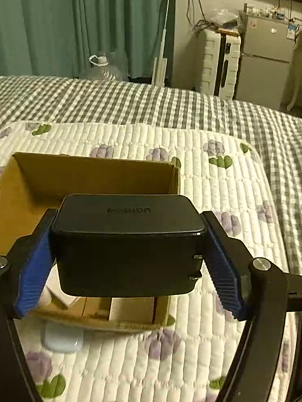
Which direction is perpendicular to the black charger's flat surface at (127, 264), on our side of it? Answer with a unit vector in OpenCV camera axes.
x=0.07, y=0.52, z=-0.85
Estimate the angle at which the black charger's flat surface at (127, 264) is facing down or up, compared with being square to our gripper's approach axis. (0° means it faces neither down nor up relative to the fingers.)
down by 4 degrees
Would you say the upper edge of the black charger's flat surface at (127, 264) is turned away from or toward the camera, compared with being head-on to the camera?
toward
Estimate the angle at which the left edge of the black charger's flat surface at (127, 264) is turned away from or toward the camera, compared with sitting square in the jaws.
away by 1 degree
